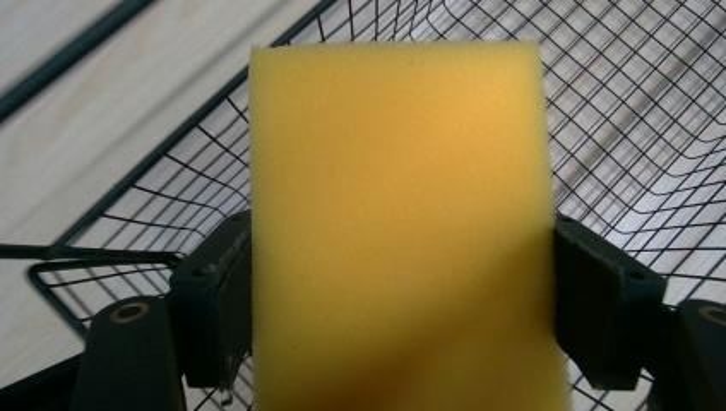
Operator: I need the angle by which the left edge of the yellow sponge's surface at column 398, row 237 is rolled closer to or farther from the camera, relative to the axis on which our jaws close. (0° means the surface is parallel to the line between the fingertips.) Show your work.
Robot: Normal (right, down, forward): x=0.05, y=-0.03, z=-1.00
Line between the fingertips: x=1.00, y=0.00, z=0.00
Result: Closer to the camera by 3 degrees.
